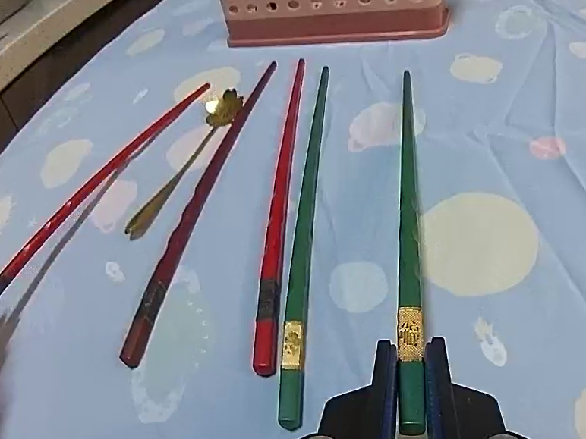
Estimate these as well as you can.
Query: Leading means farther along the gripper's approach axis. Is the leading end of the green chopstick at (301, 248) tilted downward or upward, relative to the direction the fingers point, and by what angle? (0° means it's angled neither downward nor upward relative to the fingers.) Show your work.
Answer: Ends: upper (326, 67); lower (289, 430)
Axis, lower to upper (right, down, forward): x=0.10, y=-0.70, z=0.71
Fingers: x=0.24, y=-0.21, z=0.95
Result: upward by 32°
